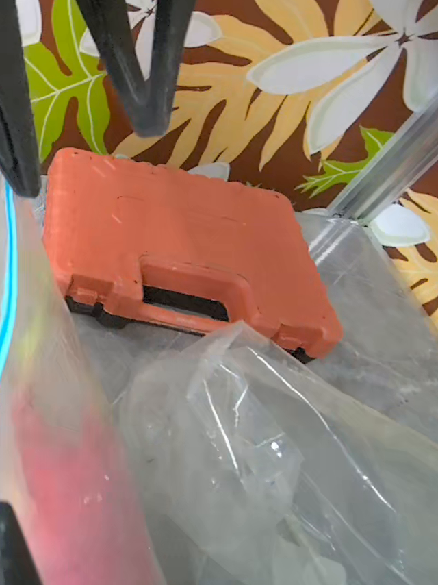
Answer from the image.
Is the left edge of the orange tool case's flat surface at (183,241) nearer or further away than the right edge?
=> nearer
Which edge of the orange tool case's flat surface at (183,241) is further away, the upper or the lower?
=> upper
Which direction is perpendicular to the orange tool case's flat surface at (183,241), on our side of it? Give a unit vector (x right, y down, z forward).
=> x=0.47, y=-0.60, z=-0.65
